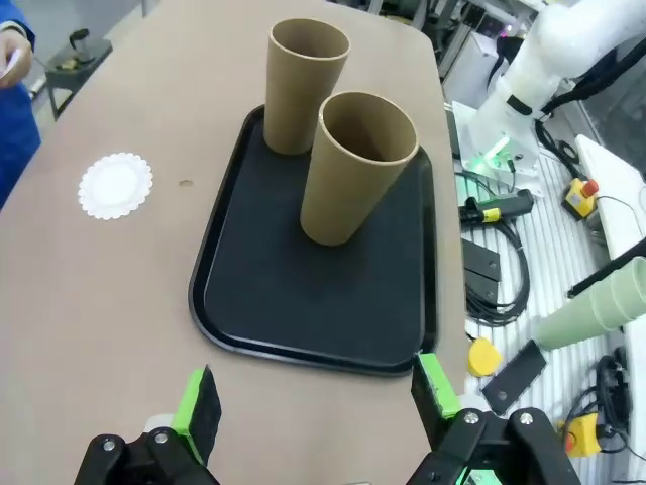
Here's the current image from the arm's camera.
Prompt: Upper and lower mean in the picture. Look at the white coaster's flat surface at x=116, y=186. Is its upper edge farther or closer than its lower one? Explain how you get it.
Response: Normal (right, down, forward): x=0.22, y=-0.47, z=-0.86
Result: Farther.

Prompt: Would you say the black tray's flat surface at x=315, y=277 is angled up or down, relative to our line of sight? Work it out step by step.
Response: Normal (right, down, forward): x=0.22, y=-0.48, z=-0.85
Result: Up.

